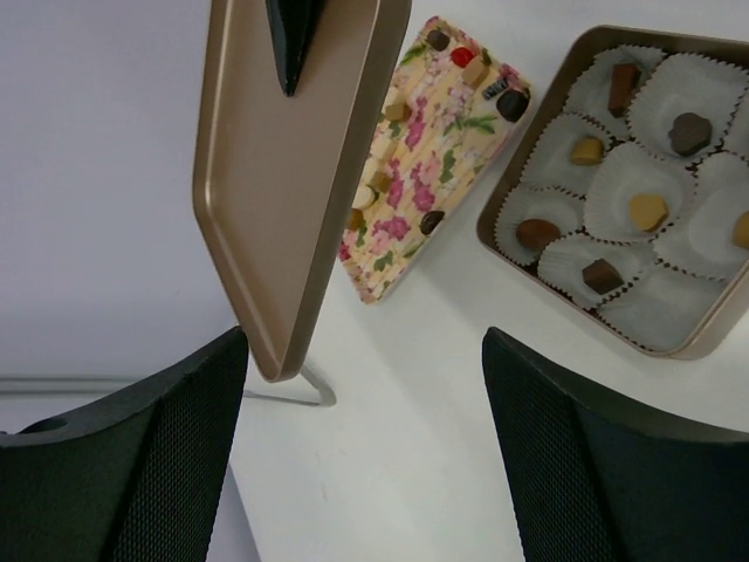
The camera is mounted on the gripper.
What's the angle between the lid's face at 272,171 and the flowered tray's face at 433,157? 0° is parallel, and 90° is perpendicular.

14°

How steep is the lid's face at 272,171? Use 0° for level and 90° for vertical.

14°

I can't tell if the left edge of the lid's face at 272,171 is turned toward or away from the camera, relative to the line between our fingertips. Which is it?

away

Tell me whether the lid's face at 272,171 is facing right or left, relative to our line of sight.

left

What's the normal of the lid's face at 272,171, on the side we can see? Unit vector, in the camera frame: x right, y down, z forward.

(-0.85, 0.04, -0.53)

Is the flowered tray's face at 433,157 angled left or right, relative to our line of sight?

left

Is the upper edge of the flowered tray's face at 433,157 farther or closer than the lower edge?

farther

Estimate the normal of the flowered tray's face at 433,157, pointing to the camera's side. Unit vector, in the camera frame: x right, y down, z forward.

(-0.74, -0.13, -0.66)

